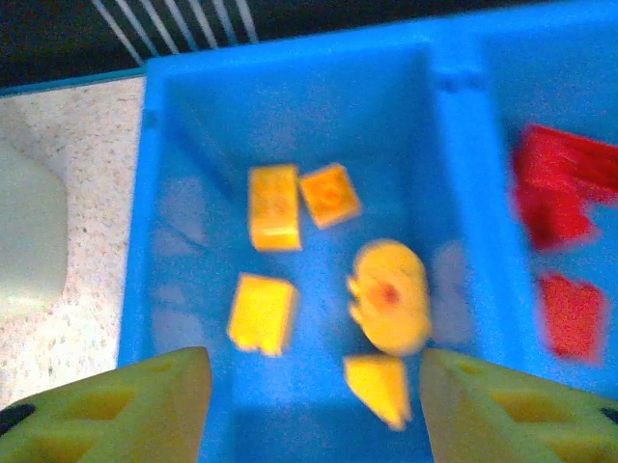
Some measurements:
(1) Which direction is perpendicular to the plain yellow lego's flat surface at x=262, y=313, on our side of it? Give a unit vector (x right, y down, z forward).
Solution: (-0.13, -0.27, -0.95)
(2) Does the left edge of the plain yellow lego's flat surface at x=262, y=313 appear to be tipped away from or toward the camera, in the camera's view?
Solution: away
